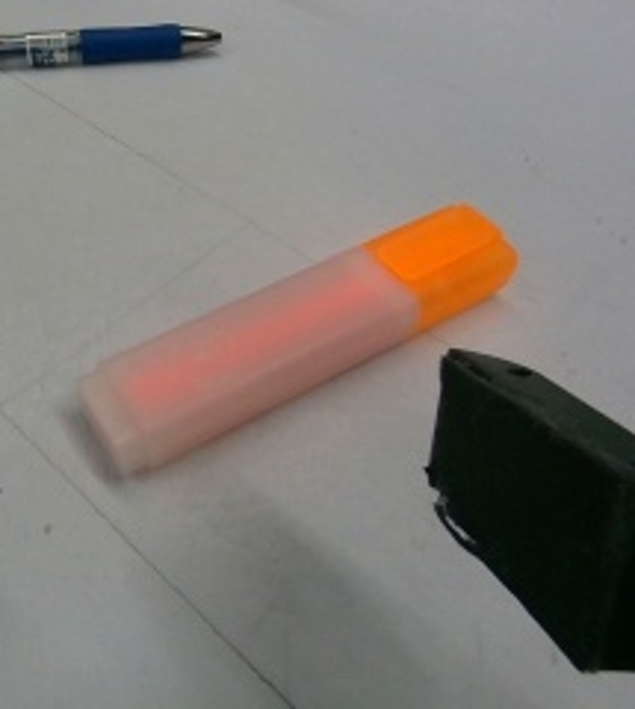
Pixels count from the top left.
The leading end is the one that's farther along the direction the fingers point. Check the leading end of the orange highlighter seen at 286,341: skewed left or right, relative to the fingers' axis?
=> Right.
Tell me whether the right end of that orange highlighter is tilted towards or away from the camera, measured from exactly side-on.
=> Away.
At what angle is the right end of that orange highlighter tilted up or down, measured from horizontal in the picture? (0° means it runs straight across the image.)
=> Up by 27 degrees.
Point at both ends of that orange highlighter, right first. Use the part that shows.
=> 503,230 and 92,439
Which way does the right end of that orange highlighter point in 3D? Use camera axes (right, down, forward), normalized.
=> x=0.78, y=-0.42, z=0.47
